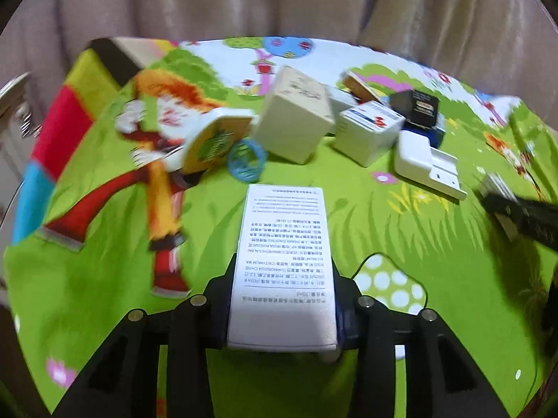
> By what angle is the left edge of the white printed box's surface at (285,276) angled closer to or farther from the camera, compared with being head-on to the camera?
2 deg closer
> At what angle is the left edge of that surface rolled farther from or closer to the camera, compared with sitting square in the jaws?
1 deg closer
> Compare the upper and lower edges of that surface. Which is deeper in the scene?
upper
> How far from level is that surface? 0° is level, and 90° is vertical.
1 deg
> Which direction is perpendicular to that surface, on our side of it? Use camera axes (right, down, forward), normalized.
x=0.02, y=-0.63, z=-0.78
